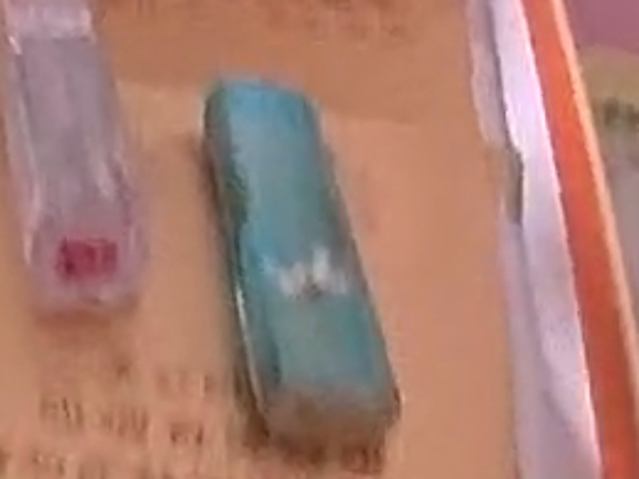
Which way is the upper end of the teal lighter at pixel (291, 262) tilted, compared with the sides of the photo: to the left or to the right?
Left.
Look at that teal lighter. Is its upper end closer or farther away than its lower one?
Farther away.
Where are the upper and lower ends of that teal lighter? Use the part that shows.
(246, 73) and (333, 451)
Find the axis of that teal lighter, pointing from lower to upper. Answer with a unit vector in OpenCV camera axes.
(-0.18, -0.70, 0.70)
